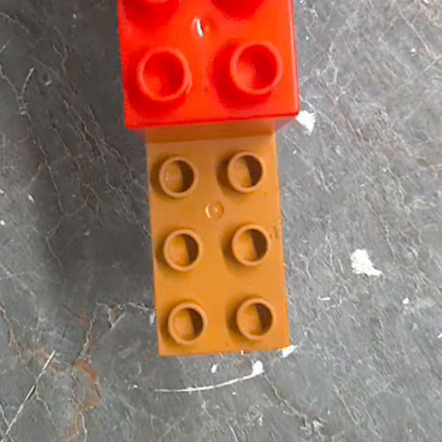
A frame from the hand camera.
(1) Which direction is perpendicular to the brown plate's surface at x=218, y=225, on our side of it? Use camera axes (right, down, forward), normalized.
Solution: [0.02, 0.15, -0.99]
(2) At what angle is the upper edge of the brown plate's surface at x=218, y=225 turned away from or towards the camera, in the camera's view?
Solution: Towards the camera by 9 degrees.
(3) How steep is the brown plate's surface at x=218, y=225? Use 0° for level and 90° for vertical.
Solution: 10 degrees.
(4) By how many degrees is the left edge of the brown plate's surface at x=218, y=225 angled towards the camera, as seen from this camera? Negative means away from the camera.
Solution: 1
